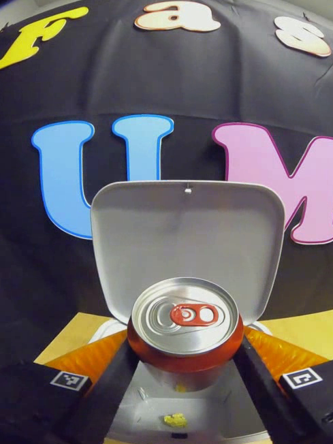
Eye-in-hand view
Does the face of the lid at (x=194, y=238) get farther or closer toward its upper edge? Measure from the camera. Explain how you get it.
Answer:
Normal (right, down, forward): [-0.08, 0.27, -0.96]
Result: closer
